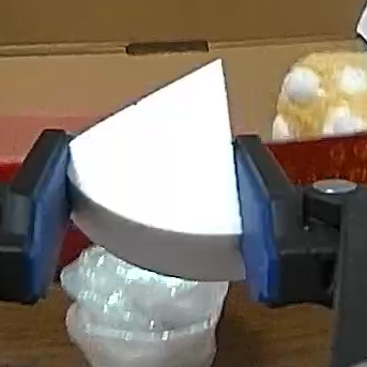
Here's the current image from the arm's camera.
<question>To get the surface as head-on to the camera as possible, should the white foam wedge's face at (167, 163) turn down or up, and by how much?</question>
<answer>turn it down by 48 deg</answer>
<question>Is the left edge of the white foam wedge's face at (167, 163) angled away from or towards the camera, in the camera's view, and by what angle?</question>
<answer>away from the camera by 5 deg</answer>
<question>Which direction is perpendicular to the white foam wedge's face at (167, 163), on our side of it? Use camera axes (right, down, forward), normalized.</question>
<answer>(-0.04, -0.73, -0.69)</answer>
